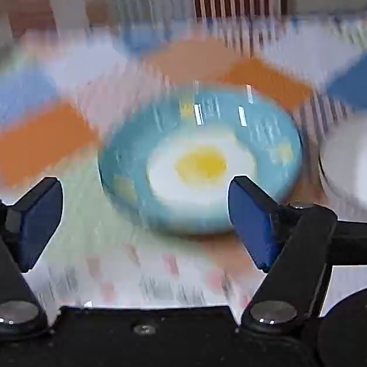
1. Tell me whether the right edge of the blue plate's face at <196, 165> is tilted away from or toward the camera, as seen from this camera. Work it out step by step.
Normal (right, down, forward): x=-0.12, y=-0.67, z=-0.73
Result: toward
